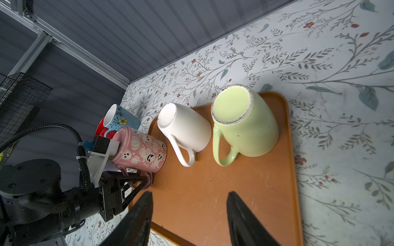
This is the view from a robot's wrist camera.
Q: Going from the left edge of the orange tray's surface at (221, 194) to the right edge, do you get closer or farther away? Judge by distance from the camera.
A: closer
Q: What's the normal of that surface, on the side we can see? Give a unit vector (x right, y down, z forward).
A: x=-0.58, y=-0.40, z=-0.71
